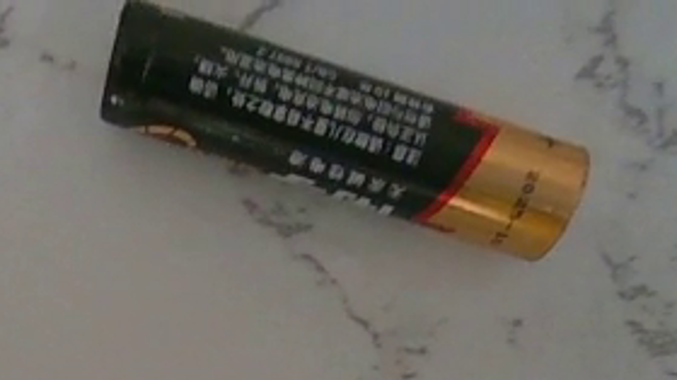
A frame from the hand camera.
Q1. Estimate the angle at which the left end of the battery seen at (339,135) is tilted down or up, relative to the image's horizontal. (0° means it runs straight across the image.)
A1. 19 degrees up

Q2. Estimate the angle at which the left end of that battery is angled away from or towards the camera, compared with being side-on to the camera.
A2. 7 degrees towards the camera

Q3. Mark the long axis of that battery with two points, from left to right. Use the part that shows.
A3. (112,57) and (571,217)

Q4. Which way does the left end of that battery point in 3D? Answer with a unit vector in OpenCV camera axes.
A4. x=-0.93, y=-0.33, z=-0.14

